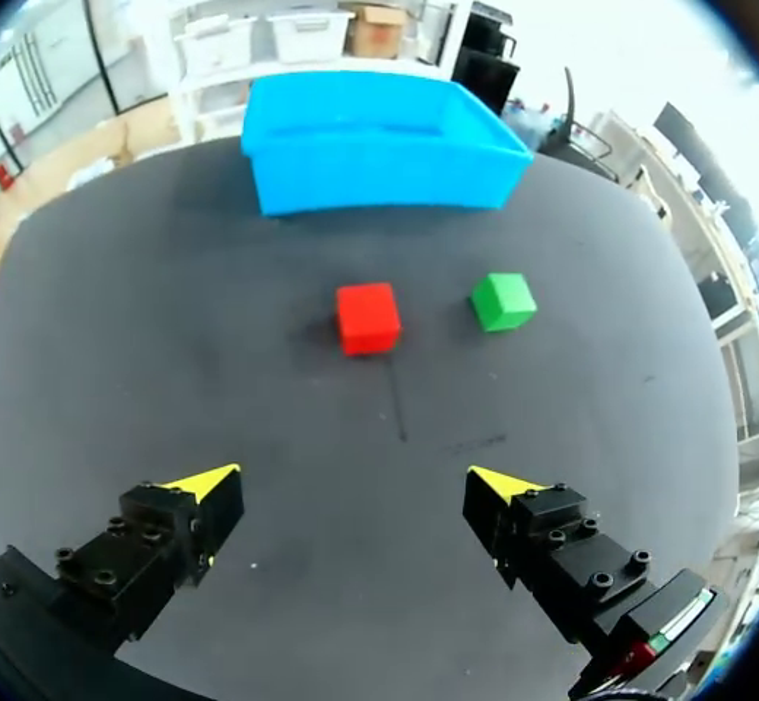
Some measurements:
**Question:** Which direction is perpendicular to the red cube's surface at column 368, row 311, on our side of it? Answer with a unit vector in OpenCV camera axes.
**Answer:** (0.15, -0.32, -0.94)

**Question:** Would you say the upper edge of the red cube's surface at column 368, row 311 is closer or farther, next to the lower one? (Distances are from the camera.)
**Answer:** Farther

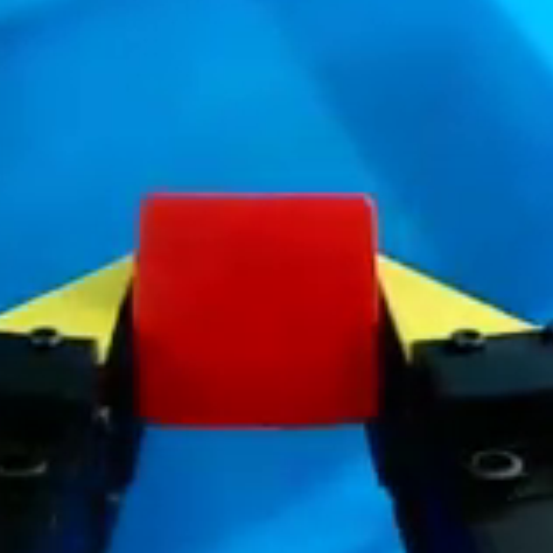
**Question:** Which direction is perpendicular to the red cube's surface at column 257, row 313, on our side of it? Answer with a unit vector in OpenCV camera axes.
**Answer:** (0.00, -0.04, -1.00)

